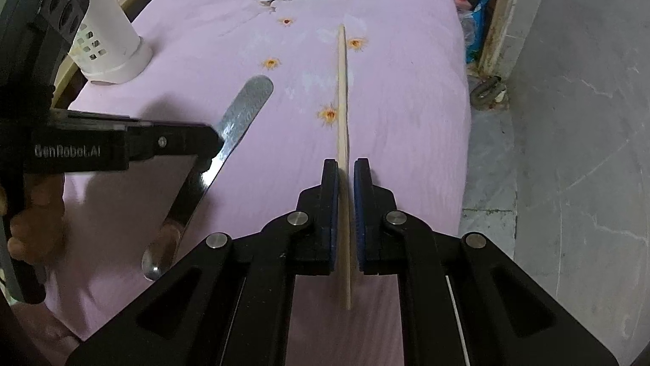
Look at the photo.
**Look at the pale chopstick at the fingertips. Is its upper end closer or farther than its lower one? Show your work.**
Ends: upper <341, 24>; lower <345, 309>
Axis, lower to upper (right, down, forward): x=0.02, y=-0.94, z=0.35
Result: farther

